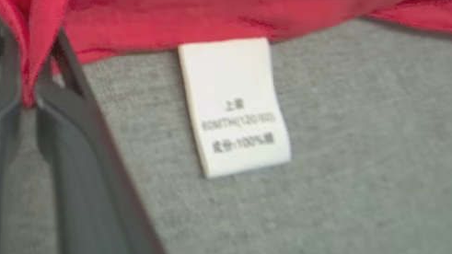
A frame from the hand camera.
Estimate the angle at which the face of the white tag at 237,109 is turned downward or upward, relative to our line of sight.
Up by 10°

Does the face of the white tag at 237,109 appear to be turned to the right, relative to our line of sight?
Yes

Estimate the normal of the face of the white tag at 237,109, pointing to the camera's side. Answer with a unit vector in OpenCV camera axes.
x=0.57, y=-0.11, z=-0.81

